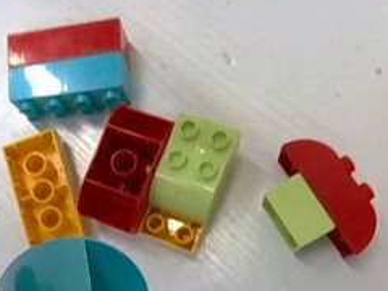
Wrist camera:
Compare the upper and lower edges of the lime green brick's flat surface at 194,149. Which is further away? the upper edge
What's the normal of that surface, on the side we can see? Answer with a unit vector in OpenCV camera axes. [-0.04, -0.25, -0.97]
